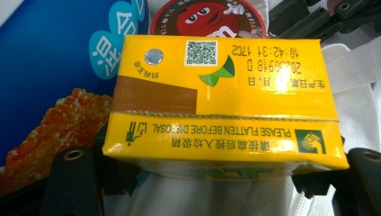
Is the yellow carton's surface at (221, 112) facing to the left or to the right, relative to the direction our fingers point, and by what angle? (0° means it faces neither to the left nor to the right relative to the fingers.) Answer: Left by 2°.
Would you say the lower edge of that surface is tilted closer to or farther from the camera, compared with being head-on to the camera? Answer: Closer.
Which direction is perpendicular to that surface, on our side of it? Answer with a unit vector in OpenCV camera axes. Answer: [-0.03, -0.32, -0.95]
